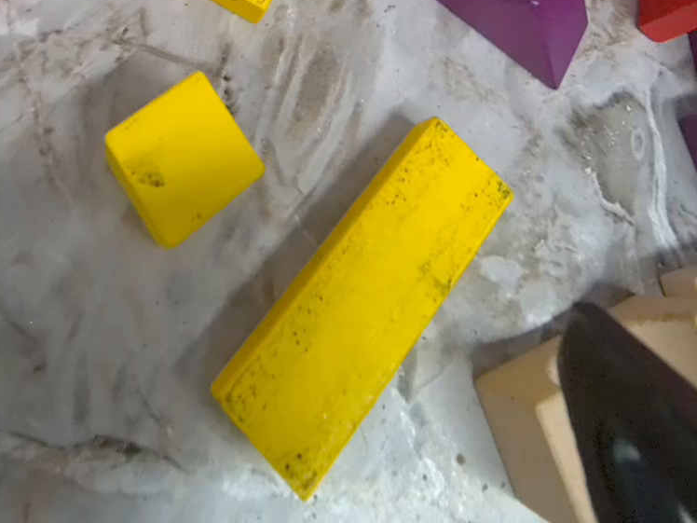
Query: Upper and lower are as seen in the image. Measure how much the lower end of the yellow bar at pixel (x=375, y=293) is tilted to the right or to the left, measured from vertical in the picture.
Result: 34° to the left.
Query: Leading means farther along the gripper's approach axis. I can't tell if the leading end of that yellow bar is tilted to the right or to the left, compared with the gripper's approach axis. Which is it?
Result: To the right.
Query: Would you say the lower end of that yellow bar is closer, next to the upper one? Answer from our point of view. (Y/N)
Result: Y
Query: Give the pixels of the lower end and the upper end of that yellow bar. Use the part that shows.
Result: (x=264, y=459) and (x=473, y=146)
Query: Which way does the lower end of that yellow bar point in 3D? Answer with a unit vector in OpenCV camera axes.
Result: (-0.62, 0.76, -0.20)
